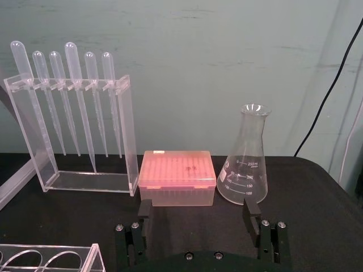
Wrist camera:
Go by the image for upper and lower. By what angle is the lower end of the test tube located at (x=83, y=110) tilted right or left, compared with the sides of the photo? 12° right
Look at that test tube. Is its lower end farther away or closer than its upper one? Farther away
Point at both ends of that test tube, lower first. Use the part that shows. (x=95, y=172) and (x=69, y=42)
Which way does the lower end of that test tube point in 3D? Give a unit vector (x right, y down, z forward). (-0.03, 0.86, 0.50)
